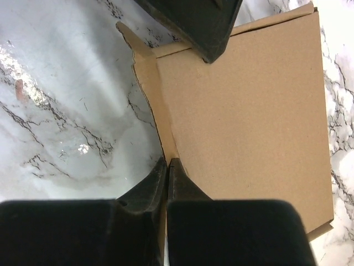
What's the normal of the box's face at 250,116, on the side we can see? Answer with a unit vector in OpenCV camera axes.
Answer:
x=0.25, y=0.23, z=-0.94
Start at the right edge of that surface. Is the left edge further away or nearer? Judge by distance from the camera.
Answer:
nearer
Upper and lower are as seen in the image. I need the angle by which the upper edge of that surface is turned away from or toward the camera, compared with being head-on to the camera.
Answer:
11° toward
